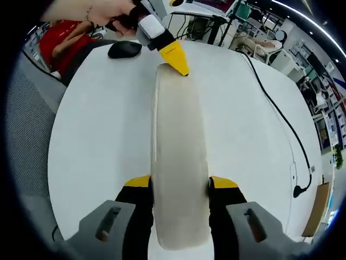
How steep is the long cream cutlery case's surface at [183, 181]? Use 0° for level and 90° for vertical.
1 deg
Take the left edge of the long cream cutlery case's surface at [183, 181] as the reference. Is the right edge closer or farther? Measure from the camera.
Farther
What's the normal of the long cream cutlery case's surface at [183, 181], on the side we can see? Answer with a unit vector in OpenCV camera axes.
[0.10, -0.36, -0.93]
